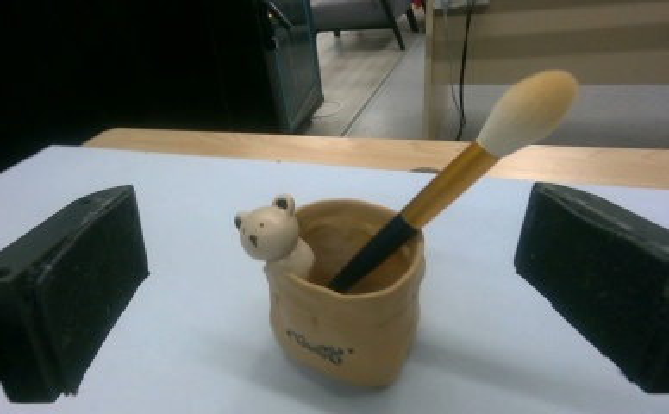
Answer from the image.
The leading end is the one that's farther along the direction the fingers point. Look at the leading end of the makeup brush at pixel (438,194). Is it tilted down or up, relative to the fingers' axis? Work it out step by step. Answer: Ends: left (331,290); right (569,75)
Axis, right to left (right, down, forward): (-0.59, 0.64, 0.49)
Fingers: (-0.08, -0.31, 0.95)
Result: Down.
